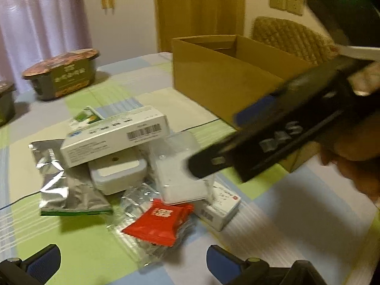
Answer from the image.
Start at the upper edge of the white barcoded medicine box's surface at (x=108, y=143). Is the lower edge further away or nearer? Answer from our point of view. further away
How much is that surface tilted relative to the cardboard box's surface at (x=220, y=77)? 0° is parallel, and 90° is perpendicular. 79°
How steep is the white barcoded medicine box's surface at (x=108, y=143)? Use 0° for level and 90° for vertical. 74°
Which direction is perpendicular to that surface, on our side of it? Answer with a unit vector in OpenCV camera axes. (0.40, 0.33, -0.85)
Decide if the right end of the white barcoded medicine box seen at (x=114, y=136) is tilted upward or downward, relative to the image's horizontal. upward
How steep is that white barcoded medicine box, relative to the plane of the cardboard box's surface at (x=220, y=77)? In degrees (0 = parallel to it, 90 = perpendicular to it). 82°
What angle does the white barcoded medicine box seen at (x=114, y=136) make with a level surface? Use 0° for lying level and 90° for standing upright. 7°
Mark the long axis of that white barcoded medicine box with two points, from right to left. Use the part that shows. (x=166, y=117) and (x=63, y=156)
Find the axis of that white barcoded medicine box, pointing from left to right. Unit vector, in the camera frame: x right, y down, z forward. (0.88, -0.32, 0.36)
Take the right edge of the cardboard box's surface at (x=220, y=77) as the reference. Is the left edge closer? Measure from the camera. no
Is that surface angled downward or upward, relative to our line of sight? downward
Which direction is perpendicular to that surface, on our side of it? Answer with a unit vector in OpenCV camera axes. (-0.81, 0.35, -0.47)
